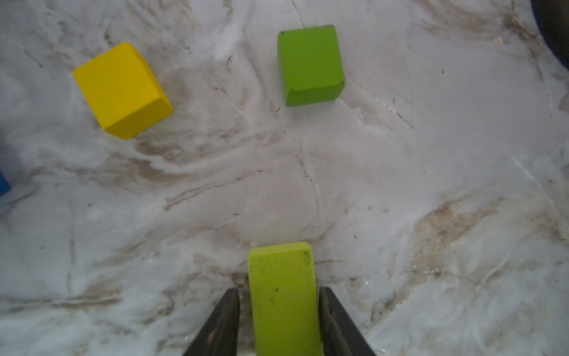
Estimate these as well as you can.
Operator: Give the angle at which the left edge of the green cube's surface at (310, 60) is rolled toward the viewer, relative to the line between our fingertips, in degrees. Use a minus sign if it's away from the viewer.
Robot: 1
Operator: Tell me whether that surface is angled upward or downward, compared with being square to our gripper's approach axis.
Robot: Up.
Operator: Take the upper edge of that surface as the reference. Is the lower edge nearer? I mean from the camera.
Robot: Yes.
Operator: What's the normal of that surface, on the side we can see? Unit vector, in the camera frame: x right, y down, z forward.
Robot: (0.05, -0.09, -0.99)
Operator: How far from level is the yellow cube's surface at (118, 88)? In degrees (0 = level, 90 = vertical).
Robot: 1°.
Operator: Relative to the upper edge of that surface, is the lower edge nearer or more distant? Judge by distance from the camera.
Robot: Nearer.
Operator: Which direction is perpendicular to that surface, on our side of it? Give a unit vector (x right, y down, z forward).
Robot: (0.07, -0.11, -0.99)
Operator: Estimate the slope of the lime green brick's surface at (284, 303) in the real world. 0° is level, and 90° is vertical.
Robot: 3°.
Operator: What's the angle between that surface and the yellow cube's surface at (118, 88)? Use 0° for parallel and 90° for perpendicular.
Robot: 3°.
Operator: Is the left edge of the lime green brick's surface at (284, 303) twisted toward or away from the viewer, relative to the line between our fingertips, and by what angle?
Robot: 0°.
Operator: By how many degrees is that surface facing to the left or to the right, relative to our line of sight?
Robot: Right by 2°.
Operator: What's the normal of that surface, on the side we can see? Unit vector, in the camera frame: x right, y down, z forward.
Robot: (0.03, -0.13, -0.99)
